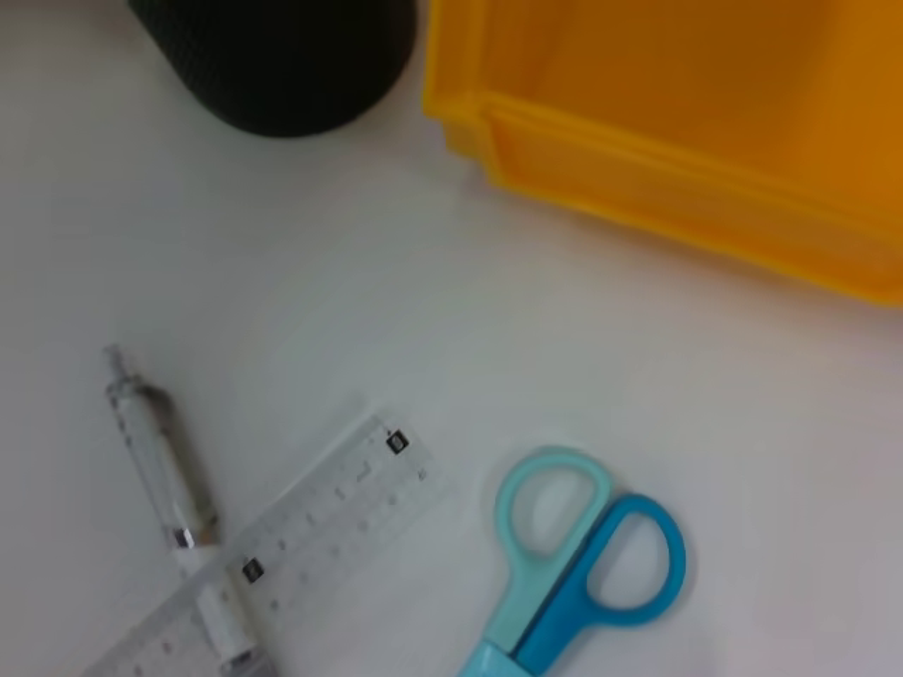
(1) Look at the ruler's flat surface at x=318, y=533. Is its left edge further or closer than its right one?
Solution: Further
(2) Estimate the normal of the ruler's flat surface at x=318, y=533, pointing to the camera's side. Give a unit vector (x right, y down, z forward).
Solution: x=-0.20, y=-0.20, z=-0.96
